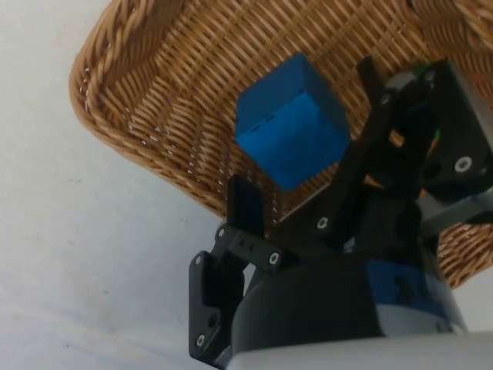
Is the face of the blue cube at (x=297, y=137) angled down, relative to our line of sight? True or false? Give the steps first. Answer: Normal (right, down, forward): [-0.05, 0.64, -0.76]
Result: true
